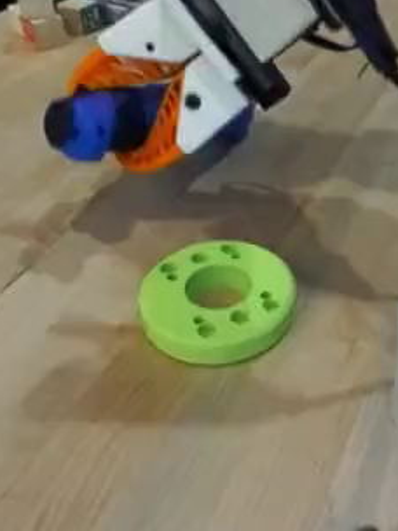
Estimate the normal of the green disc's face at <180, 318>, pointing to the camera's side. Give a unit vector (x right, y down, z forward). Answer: [-0.10, -0.75, -0.66]
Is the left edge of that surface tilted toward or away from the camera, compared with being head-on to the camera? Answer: away from the camera
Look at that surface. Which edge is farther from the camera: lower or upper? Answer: the upper edge
